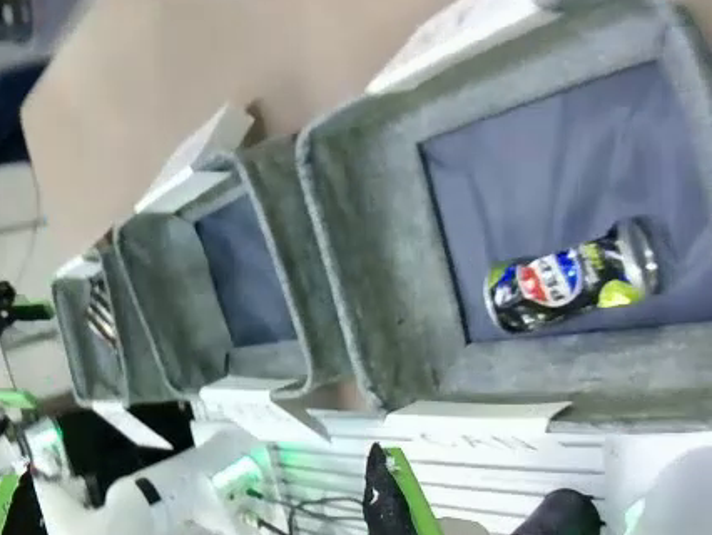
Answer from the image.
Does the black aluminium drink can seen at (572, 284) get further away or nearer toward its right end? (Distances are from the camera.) nearer
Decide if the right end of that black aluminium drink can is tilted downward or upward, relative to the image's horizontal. upward
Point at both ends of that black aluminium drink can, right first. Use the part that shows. (655, 257) and (487, 309)
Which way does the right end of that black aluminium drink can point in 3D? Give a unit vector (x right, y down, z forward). (0.67, -0.29, -0.69)
